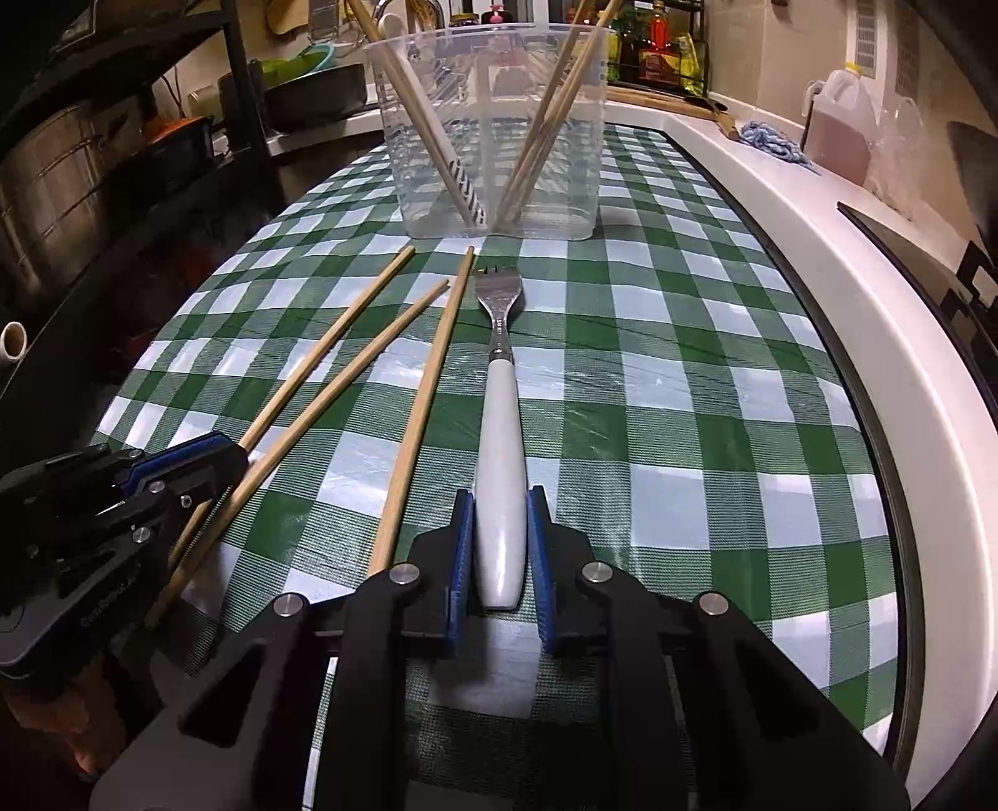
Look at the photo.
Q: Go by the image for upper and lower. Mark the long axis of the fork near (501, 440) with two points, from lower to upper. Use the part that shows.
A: (502, 610) and (500, 270)
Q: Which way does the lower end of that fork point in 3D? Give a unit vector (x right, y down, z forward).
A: x=0.00, y=0.75, z=-0.67
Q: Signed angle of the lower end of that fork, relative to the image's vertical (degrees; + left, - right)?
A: 0
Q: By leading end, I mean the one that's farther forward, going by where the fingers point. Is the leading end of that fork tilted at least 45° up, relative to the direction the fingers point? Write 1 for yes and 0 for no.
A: 0
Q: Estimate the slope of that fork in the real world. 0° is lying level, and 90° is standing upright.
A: 4°
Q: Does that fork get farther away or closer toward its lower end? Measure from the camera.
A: Closer
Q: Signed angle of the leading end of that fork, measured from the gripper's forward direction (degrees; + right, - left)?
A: 0
